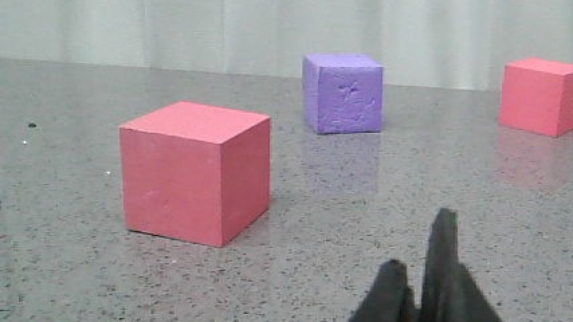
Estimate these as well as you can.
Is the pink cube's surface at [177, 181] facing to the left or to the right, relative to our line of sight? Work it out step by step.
Normal (right, down, forward): [-0.41, 0.31, -0.86]
Result: Left.
